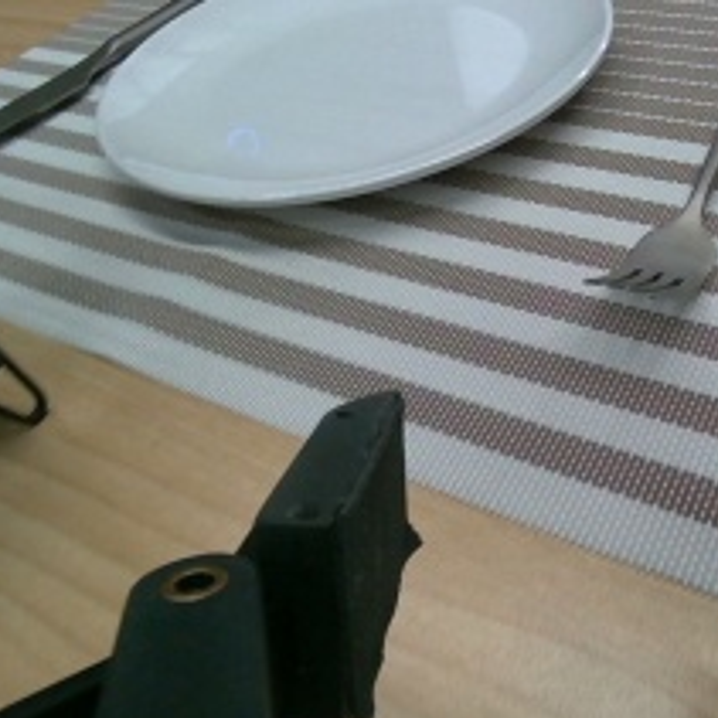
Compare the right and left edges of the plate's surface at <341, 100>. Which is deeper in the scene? left
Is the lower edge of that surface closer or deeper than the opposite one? closer
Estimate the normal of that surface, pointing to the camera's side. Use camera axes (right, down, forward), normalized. x=-0.28, y=-0.67, z=-0.69
